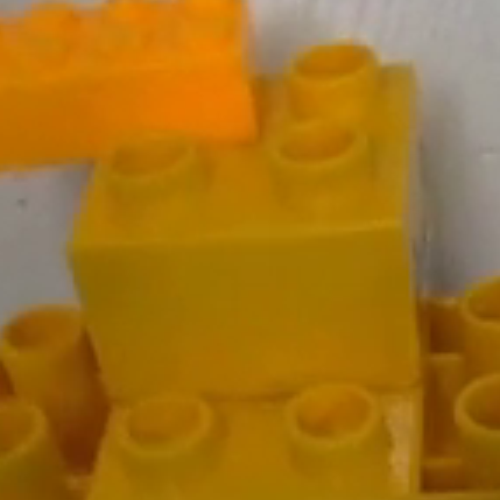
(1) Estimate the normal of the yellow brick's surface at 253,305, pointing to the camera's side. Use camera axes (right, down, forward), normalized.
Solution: (-0.14, 0.46, -0.87)
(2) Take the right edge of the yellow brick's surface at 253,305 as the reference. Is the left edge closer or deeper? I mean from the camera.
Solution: Deeper.
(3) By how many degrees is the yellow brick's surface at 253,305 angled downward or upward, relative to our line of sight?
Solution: 30° downward.
